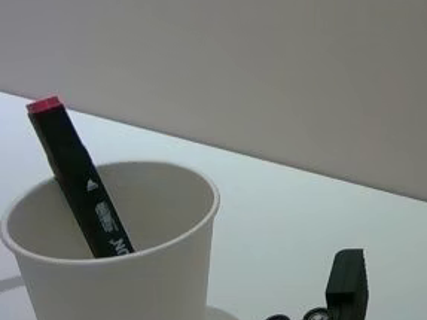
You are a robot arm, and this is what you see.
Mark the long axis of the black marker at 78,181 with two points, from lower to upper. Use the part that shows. 115,260 and 41,100
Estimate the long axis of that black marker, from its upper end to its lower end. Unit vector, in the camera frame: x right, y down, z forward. [0.38, 0.92, 0.09]
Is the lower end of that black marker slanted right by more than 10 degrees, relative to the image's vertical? yes
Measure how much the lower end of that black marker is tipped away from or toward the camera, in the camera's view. away by 3 degrees
